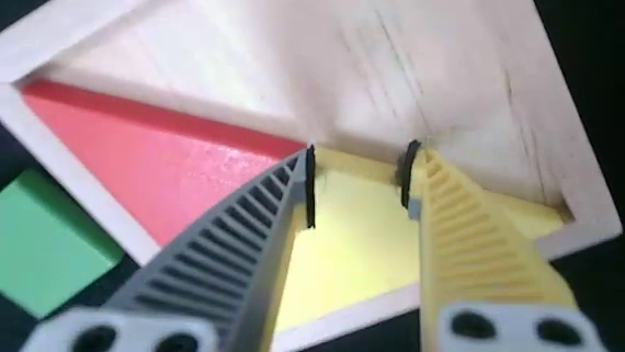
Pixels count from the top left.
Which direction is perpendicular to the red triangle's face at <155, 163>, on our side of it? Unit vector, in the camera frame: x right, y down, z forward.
x=-0.05, y=0.56, z=-0.83

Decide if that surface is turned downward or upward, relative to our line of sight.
Downward.

